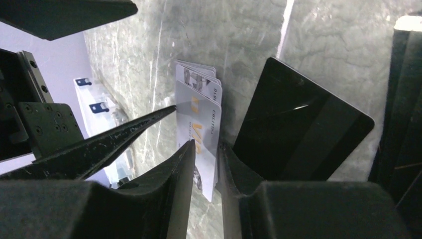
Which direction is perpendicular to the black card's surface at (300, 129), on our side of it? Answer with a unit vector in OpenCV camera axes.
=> [-0.79, 0.25, -0.55]
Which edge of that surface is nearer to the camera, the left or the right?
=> Right
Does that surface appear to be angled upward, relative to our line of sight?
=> No
